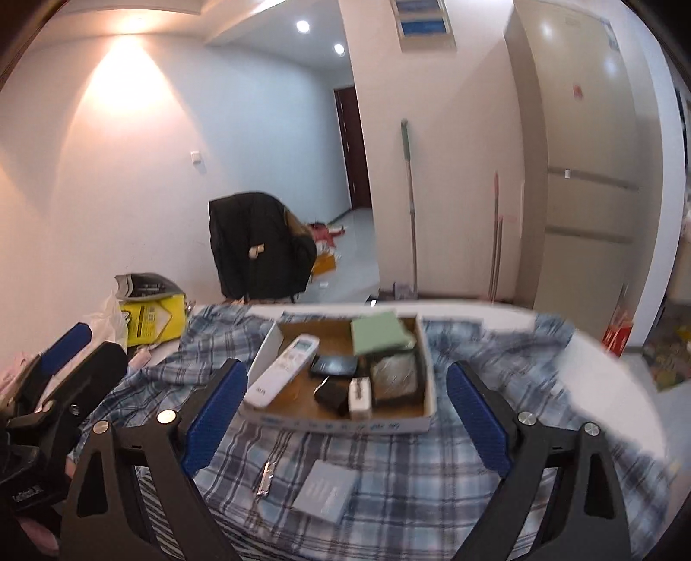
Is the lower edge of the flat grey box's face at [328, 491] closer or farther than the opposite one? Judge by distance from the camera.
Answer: Closer.
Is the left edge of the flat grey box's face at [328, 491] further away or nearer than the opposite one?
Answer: Further away.
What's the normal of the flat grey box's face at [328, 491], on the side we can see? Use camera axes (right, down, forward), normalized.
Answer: (-0.10, -0.89, -0.45)
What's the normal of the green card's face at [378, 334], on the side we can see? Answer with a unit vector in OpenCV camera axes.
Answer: (-0.26, -0.92, -0.31)
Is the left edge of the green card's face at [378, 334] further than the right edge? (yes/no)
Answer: Yes.
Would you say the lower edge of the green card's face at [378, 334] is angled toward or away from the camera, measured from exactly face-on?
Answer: Toward.
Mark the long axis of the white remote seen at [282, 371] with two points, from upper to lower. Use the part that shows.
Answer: [315, 335] and [250, 406]
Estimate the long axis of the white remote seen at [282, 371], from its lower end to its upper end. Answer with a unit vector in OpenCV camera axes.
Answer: (0.45, -0.44, 0.78)
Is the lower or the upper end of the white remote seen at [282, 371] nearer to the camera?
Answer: Lower.
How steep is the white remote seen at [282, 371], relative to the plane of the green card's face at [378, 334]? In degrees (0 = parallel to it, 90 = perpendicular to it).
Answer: 3 degrees.
